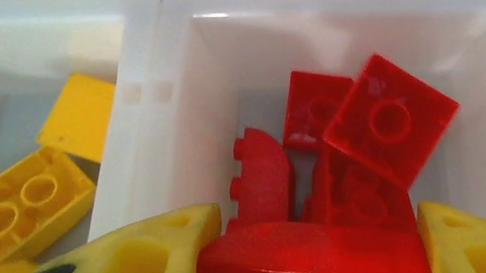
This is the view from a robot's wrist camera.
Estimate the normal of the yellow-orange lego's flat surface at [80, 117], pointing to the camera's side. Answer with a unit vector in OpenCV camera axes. [-0.22, -0.18, -0.96]
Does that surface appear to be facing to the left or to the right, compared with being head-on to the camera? to the left
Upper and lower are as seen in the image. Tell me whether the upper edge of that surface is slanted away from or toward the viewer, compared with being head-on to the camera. away from the viewer
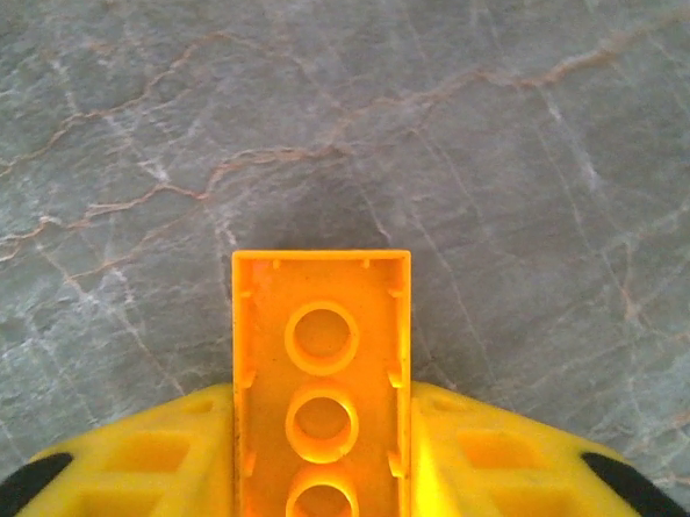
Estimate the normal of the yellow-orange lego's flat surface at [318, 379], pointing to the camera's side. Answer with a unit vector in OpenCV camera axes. [0.07, 0.04, -1.00]
